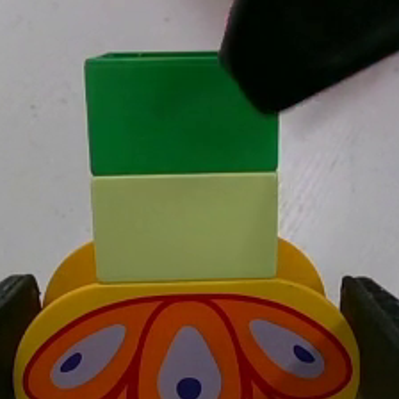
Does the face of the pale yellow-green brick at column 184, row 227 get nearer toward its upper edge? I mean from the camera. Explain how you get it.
Normal (right, down, forward): x=0.02, y=0.20, z=-0.98
Result: Yes
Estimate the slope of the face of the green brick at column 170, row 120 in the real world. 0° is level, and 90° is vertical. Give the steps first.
Normal (right, down, forward): x=0.02, y=0.14, z=-0.99
Up: x=-0.07, y=-0.38, z=-0.92
Result: 31 degrees
